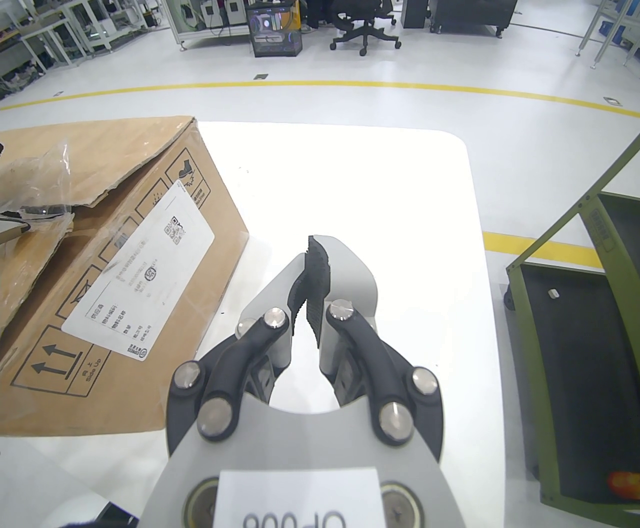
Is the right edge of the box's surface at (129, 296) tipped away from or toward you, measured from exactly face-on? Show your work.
Normal (right, down, forward): x=0.98, y=0.13, z=-0.16
Result: away
